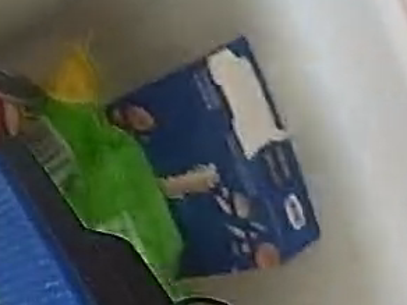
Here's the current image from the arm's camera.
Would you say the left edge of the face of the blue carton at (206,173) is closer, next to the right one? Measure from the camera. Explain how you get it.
Normal (right, down, forward): x=-0.68, y=0.37, z=-0.63
Result: no

